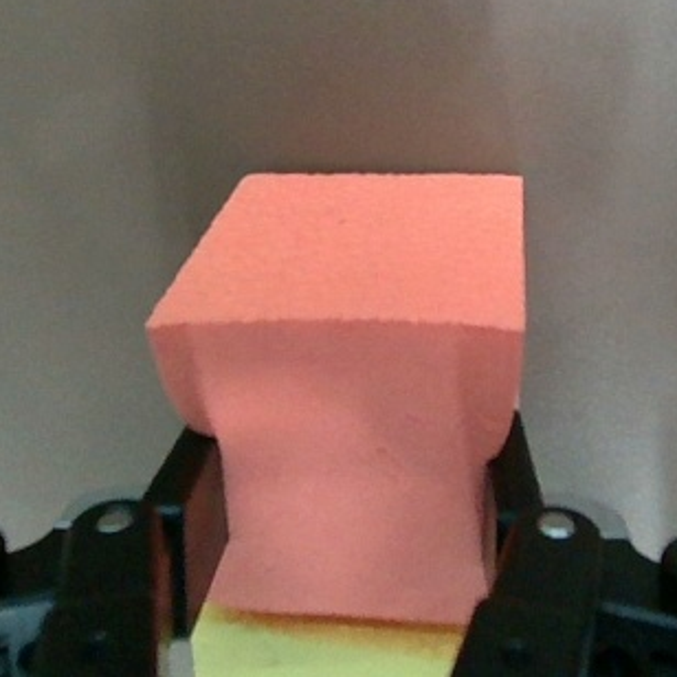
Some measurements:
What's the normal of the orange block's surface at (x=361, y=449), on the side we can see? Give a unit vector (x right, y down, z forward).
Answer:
x=-0.17, y=0.55, z=-0.82
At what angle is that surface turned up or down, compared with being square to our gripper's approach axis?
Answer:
17° down.
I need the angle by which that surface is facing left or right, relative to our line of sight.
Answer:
11° left.
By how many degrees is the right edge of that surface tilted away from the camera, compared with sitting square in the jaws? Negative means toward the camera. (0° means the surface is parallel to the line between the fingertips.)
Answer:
-6
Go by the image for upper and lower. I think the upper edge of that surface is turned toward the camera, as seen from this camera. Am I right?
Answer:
Yes.
